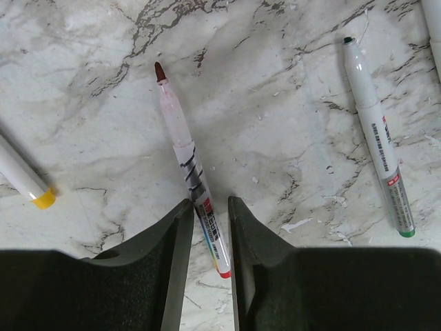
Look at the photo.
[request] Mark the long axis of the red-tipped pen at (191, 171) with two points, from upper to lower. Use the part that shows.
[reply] (155, 62) and (228, 278)
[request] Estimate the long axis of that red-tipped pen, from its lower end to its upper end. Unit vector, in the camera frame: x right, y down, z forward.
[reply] [-0.23, -0.85, -0.47]
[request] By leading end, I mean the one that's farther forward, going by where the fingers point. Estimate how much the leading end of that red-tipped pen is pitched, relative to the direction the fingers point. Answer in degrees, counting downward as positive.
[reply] -70
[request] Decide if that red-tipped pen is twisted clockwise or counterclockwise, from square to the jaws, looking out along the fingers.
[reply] CCW
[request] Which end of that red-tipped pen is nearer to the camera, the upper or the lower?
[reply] upper
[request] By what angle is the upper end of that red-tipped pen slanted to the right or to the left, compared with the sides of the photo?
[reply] 19 degrees left
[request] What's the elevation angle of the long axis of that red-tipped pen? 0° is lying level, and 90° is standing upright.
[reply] 4 degrees
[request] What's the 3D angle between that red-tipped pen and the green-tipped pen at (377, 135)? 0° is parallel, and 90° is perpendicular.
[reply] 18 degrees
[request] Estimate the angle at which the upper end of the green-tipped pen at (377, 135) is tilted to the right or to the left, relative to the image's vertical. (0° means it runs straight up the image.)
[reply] 17 degrees left
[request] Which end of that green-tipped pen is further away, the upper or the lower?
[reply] lower
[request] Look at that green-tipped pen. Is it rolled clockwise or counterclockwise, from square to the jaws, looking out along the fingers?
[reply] CCW
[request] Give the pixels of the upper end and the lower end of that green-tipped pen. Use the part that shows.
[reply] (346, 37) and (408, 237)
